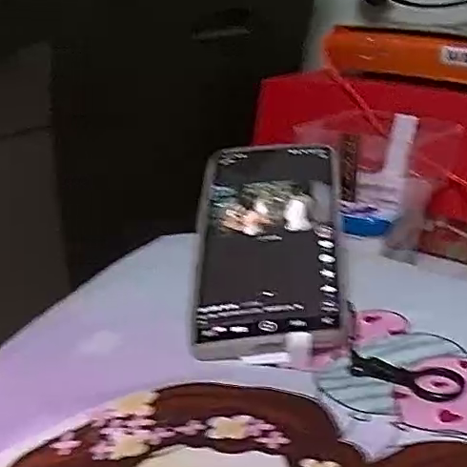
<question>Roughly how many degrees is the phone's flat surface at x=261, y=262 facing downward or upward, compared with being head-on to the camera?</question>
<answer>44 degrees upward</answer>
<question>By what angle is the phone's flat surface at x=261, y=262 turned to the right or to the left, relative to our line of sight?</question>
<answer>4 degrees to the left</answer>
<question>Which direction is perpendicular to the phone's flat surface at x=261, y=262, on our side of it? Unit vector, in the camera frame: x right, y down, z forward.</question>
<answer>x=-0.08, y=-0.73, z=-0.68</answer>
